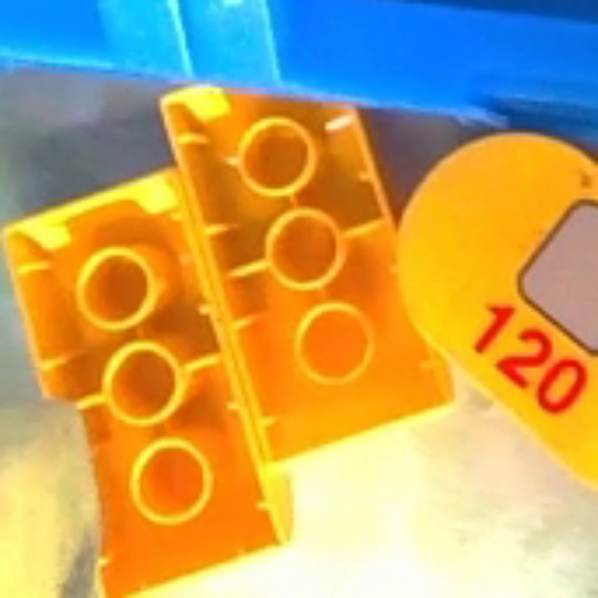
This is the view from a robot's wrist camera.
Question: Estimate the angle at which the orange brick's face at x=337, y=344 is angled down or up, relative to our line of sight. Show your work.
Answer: Normal (right, down, forward): [-0.27, -0.01, -0.96]
Result: 1 degree down

